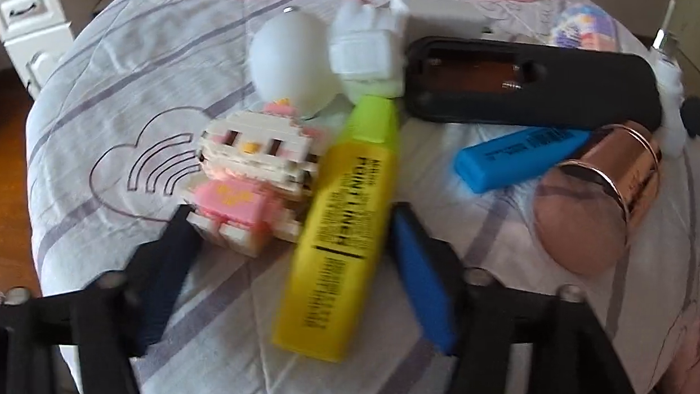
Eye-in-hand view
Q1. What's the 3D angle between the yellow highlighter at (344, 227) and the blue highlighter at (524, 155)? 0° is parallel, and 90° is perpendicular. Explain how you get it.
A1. Ends: lower (304, 355); upper (375, 96)
Axis, upper to lower (right, down, forward): [-0.22, 0.85, -0.48]
Other ends: right (590, 132); left (455, 176)
Other axis, left to right: [0.97, -0.20, 0.15]
Result: 63°

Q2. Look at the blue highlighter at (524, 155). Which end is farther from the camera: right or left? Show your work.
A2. Ends: left (455, 176); right (590, 132)
Axis, right to left (right, down, forward): [-0.97, 0.20, -0.15]
Result: right

